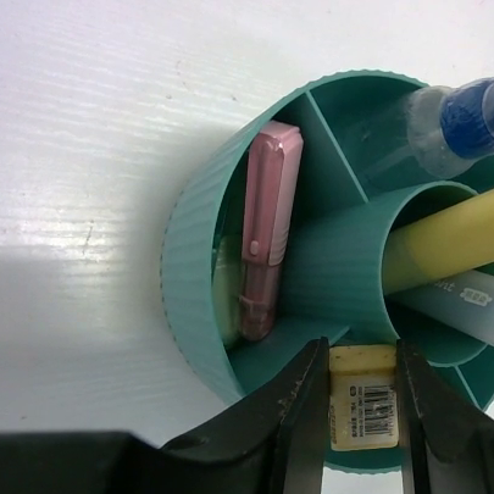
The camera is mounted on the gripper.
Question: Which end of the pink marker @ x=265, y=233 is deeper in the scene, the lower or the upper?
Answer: The lower end.

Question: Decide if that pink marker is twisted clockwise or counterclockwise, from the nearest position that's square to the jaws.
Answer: Clockwise.

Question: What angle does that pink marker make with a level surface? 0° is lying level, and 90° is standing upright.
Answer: 28 degrees.

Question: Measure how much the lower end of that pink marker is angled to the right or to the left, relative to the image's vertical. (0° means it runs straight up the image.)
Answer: 7 degrees to the left.

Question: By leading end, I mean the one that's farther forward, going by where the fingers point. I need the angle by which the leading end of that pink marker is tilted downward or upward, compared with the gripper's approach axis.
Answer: 66 degrees upward.

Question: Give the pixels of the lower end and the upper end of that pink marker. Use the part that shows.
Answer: x=253, y=340 and x=279, y=122

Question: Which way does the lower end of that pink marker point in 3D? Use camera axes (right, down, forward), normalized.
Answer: (-0.10, 0.92, 0.39)

